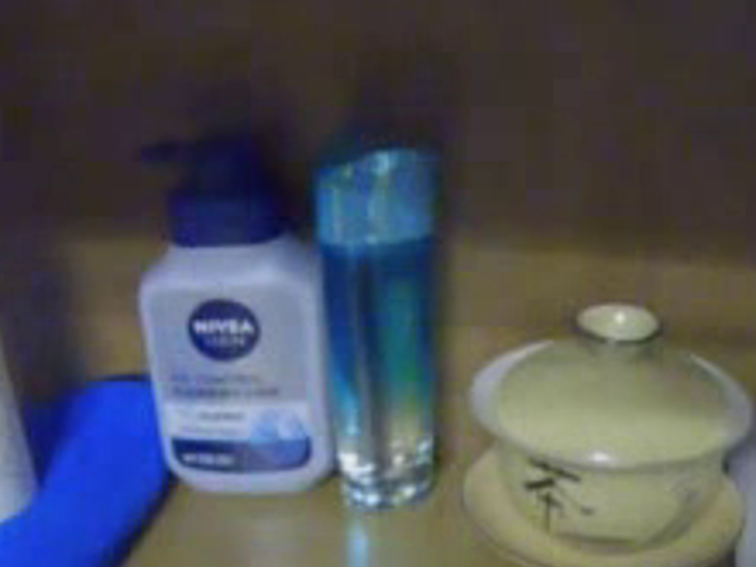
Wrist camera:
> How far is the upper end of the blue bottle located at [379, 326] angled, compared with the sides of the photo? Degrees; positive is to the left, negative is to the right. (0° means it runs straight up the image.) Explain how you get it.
Ends: upper [375, 148]; lower [386, 505]
Result: 2
